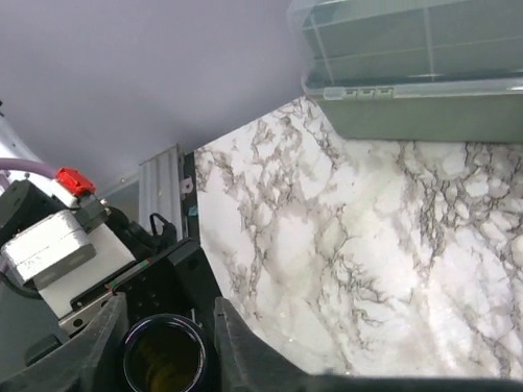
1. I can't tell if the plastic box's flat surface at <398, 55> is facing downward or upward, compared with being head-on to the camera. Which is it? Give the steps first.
Normal (right, down, forward): (-0.45, 0.74, -0.50)
Result: down
